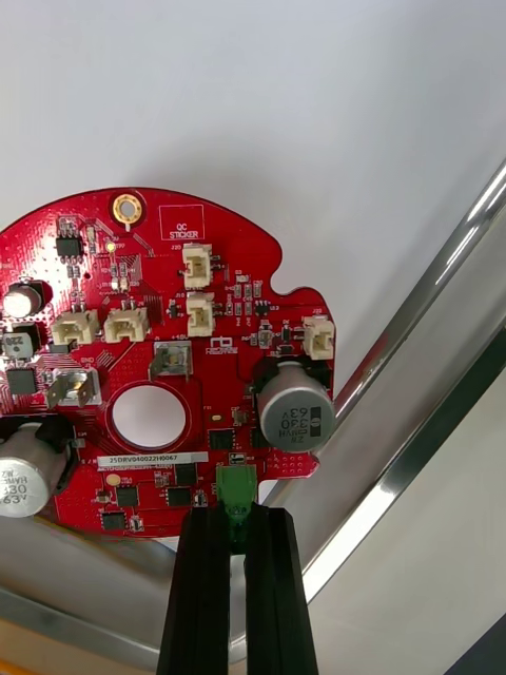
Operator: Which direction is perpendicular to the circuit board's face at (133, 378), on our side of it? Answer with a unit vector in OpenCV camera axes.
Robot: x=0.10, y=0.31, z=-0.94
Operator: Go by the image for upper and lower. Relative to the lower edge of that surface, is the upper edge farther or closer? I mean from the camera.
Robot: Closer.
